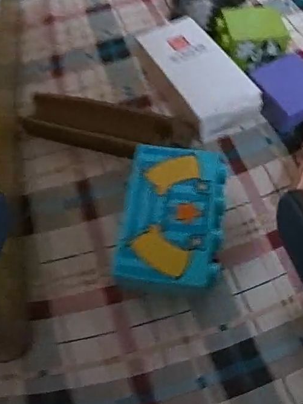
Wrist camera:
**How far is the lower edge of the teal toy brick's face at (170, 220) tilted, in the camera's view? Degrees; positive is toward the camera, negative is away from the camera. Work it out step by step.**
Normal (right, down, forward): [-0.03, -0.39, -0.92]
Result: 20

